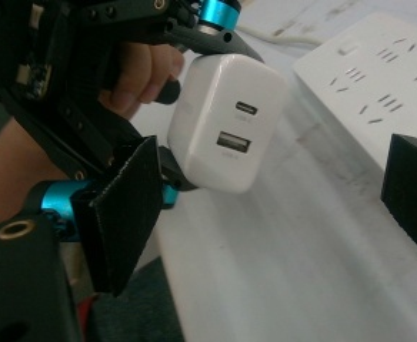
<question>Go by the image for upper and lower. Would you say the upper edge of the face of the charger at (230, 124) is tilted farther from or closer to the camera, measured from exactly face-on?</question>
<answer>closer</answer>
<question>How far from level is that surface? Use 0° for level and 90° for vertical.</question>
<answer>71°</answer>
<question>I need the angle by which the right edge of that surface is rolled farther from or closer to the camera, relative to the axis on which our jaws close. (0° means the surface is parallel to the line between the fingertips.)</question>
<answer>14° farther</answer>
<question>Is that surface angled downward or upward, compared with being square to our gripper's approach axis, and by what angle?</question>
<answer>1° down</answer>
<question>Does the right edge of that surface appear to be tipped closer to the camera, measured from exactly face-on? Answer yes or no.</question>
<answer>no</answer>
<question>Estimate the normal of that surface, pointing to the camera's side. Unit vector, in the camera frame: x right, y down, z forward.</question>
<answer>[0.12, 0.31, -0.94]</answer>
